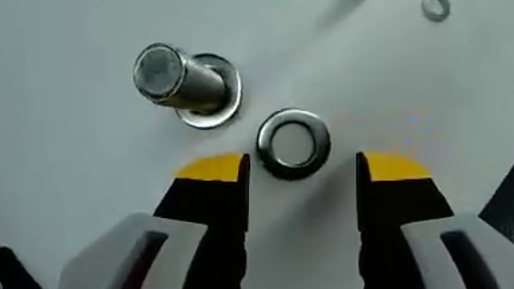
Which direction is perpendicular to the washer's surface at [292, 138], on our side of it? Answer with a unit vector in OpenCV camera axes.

(-0.09, 0.11, -0.99)

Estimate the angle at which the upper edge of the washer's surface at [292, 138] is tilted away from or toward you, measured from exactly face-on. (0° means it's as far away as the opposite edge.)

5 degrees toward

